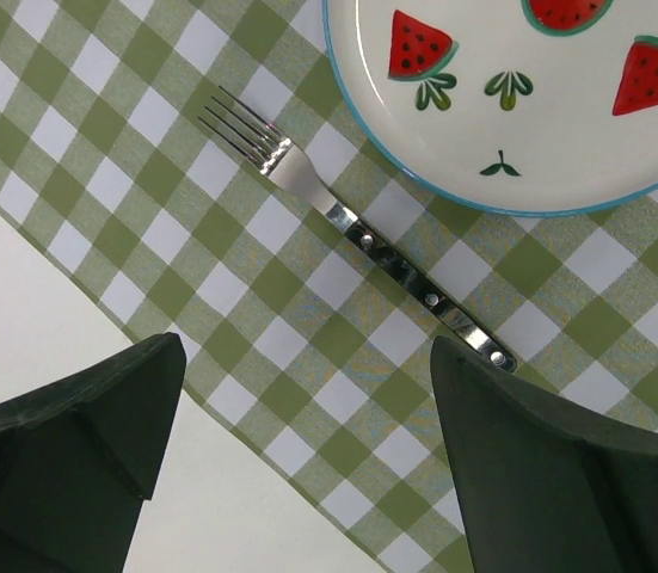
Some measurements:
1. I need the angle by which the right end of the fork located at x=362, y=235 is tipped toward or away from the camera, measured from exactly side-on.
7° toward.
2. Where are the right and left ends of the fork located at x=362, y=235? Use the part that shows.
x=514, y=370 and x=209, y=100
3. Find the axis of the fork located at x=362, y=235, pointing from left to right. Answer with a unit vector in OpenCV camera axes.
(0.74, 0.67, -0.09)
